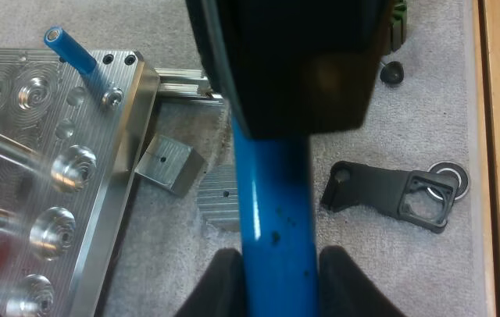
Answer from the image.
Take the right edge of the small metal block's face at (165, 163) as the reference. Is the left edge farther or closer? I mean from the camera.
farther
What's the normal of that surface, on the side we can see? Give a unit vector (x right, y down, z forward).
(-0.27, -0.32, -0.91)
